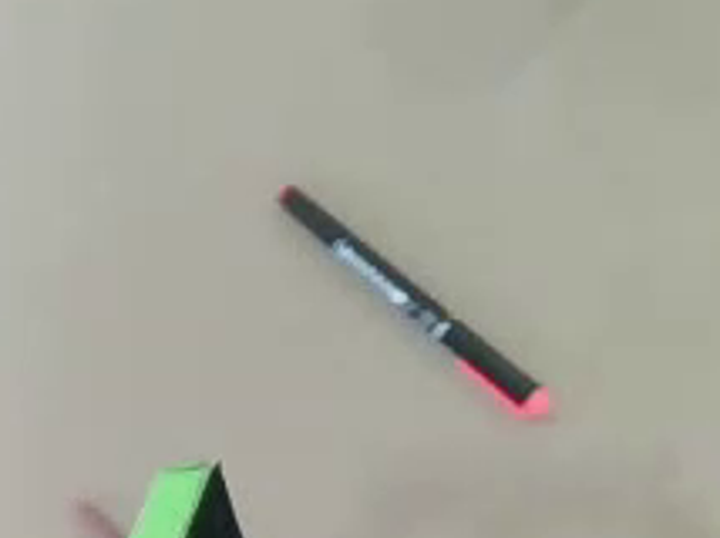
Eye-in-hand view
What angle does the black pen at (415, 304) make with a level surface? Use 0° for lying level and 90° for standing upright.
0°

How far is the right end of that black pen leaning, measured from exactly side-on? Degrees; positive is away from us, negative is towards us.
-12

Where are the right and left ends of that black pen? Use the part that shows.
(549, 416) and (282, 191)

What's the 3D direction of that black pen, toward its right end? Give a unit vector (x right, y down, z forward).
(0.73, 0.63, -0.26)

